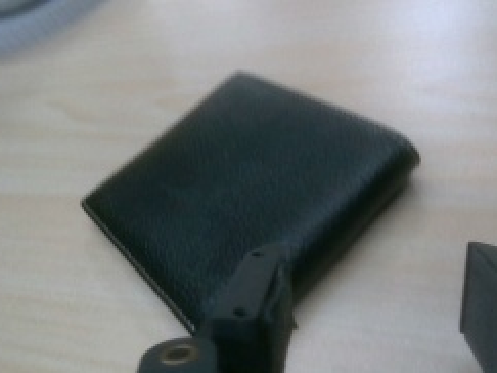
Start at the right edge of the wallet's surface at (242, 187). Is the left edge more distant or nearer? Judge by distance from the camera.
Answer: more distant
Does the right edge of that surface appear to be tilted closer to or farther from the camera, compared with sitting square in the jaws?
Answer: closer to the camera
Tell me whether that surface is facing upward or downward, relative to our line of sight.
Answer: upward
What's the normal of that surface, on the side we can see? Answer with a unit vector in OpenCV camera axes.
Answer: x=-0.40, y=-0.58, z=-0.71
